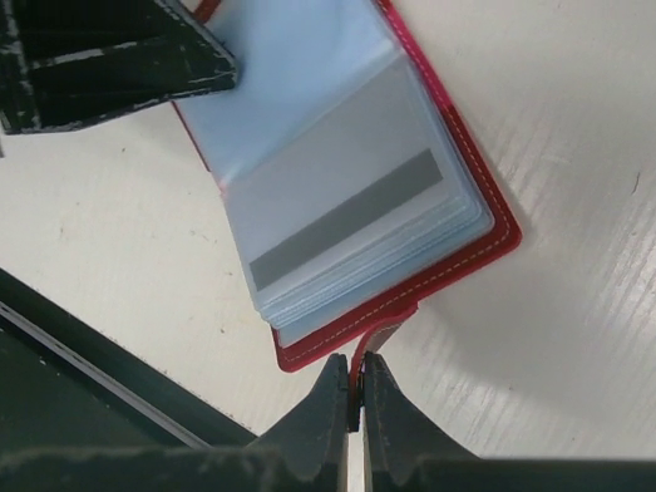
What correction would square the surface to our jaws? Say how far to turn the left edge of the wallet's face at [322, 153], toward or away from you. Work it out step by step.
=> Normal (right, down, forward): [-0.44, -0.06, -0.90]
Line between the fingertips: [1.00, -0.01, -0.08]
Result: Turn it toward me by 22°.
